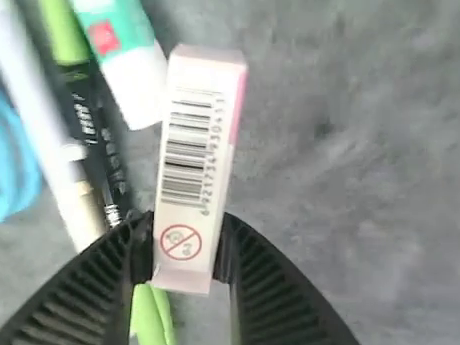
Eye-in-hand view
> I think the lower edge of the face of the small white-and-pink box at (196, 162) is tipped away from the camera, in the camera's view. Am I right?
Yes
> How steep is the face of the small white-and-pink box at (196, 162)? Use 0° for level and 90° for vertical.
10 degrees
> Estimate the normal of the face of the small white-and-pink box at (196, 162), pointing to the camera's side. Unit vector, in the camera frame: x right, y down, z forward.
x=-0.03, y=0.54, z=-0.84
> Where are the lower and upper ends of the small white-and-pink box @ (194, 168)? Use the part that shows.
(179, 292) and (209, 47)
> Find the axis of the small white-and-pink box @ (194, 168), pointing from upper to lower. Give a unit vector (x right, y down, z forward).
x=-0.14, y=0.83, z=0.54
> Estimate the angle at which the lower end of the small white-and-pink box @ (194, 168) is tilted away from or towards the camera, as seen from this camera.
Away from the camera by 35 degrees
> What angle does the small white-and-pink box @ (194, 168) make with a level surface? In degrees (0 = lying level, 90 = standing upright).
10 degrees
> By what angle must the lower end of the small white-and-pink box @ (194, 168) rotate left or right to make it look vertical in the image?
Turn it right by 7 degrees
